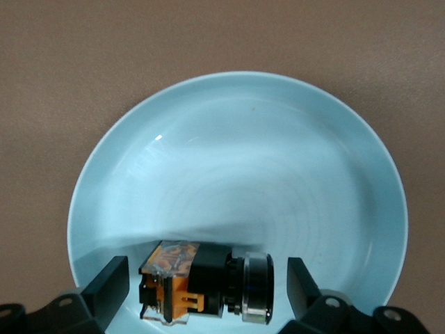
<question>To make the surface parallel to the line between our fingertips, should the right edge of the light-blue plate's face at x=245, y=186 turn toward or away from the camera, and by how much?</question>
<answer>Turn it toward the camera by 1 deg.</answer>
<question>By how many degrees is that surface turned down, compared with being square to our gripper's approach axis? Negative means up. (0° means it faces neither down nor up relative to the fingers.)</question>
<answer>8</answer>
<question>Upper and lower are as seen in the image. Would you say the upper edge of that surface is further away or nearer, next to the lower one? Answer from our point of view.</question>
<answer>Nearer.</answer>
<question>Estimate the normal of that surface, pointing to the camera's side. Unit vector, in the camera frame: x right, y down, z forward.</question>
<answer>x=0.01, y=0.22, z=-0.98</answer>
